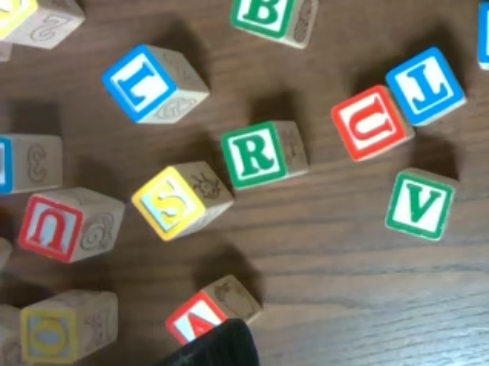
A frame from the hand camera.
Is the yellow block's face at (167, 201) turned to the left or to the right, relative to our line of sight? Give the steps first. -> Normal (right, down, forward): (-0.47, 0.14, -0.87)
Result: To the left.
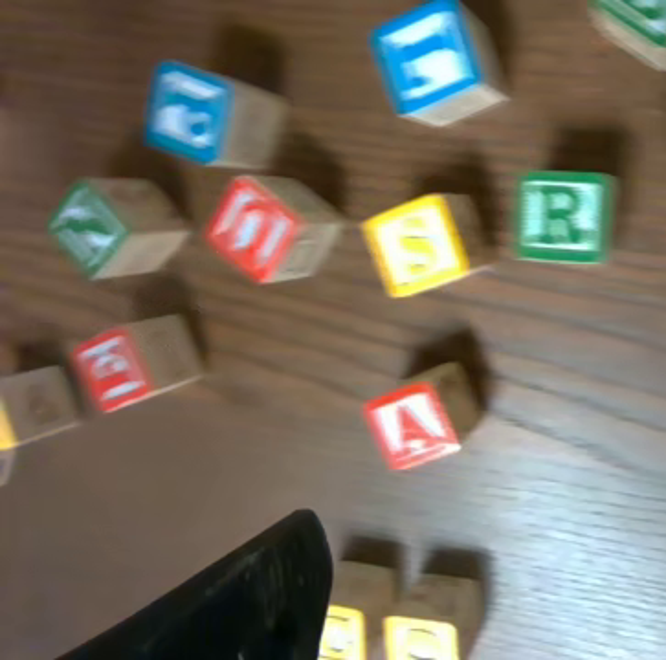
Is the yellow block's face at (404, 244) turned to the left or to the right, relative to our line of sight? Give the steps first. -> Normal (right, down, forward): (-0.55, 0.19, -0.82)
Result: To the left.
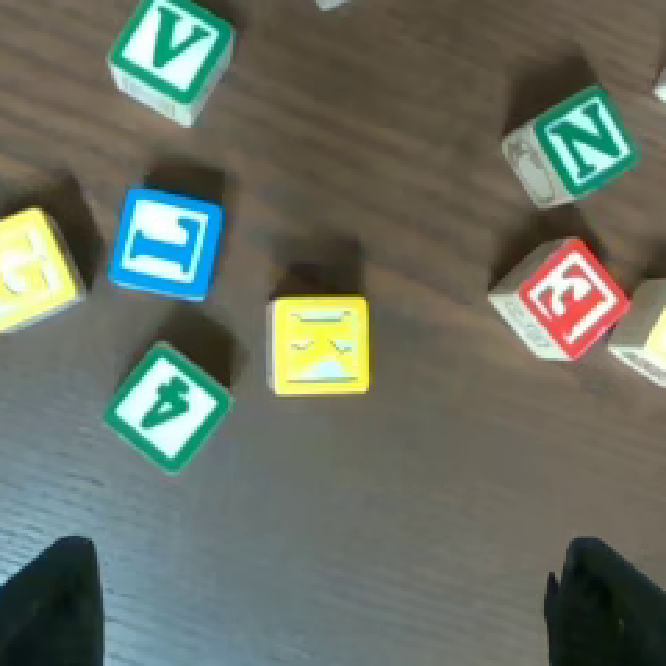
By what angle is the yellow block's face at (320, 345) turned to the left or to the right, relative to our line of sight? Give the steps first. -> Normal (right, down, forward): (0.12, 0.02, -0.99)
Result: To the right by 6°.
